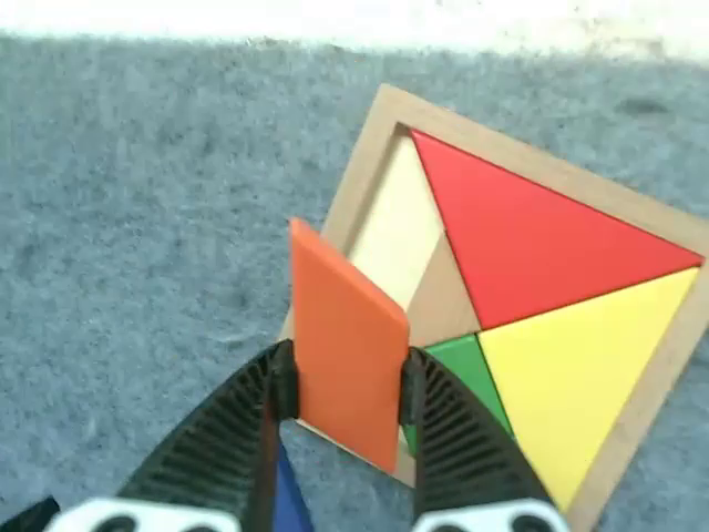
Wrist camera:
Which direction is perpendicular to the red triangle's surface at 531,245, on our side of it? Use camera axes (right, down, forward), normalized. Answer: x=-0.26, y=0.06, z=-0.96
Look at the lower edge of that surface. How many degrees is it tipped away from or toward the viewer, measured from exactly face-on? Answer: Away from the viewer by 1°.
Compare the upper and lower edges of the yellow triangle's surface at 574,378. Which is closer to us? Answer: The upper edge.
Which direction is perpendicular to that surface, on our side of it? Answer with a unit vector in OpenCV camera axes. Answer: x=-0.25, y=0.09, z=-0.96
